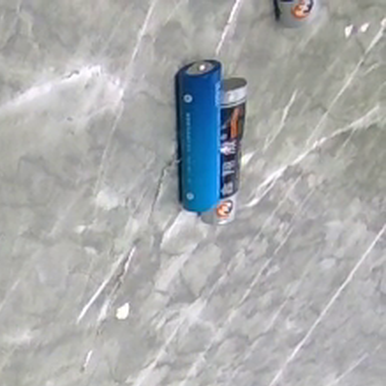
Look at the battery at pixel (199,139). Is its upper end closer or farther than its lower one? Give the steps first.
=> Ends: upper (198,61); lower (200,212)
Axis, lower to upper (right, down, forward): (-0.08, -0.87, -0.48)
Result: closer
